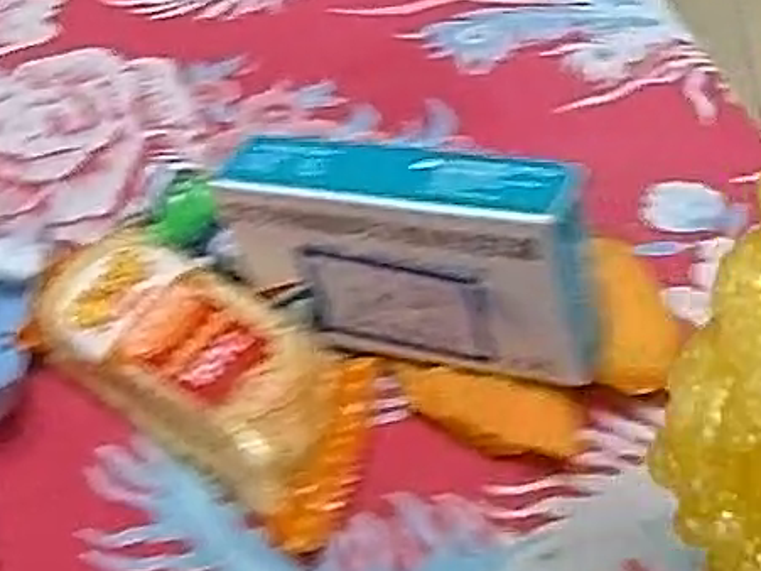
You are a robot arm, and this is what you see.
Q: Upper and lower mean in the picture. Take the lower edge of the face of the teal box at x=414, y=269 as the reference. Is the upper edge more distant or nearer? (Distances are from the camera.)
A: nearer
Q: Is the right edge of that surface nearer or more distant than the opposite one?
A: nearer
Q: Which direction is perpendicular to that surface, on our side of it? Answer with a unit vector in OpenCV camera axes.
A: (-0.44, 0.66, -0.60)
